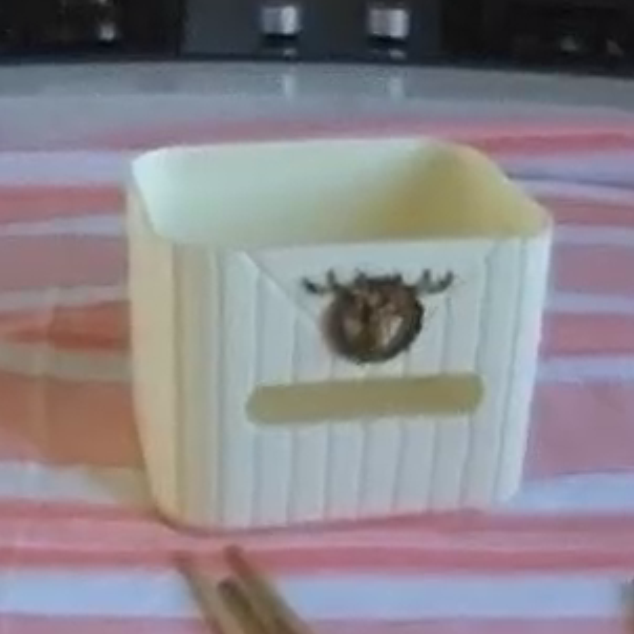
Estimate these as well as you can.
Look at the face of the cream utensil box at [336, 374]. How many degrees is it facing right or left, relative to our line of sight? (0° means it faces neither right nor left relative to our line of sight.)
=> right by 15°
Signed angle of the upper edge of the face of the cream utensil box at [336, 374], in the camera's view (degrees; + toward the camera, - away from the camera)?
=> 29
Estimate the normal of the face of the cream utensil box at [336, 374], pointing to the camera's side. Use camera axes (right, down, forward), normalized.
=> [0.22, 0.43, -0.88]
